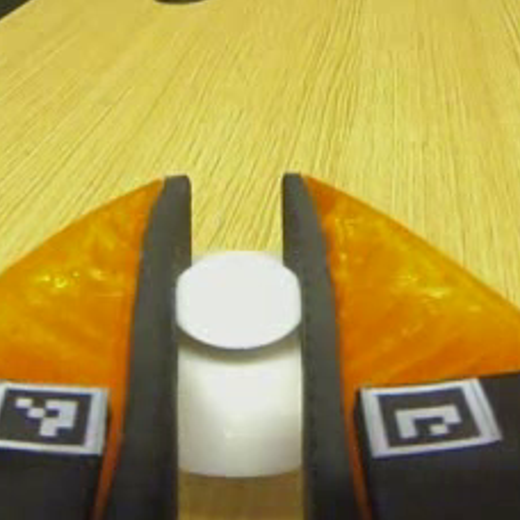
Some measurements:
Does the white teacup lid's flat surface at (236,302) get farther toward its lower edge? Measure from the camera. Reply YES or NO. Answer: NO
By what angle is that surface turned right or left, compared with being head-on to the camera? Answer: 4 deg left
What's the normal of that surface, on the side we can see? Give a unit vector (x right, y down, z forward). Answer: (-0.04, -0.64, -0.77)
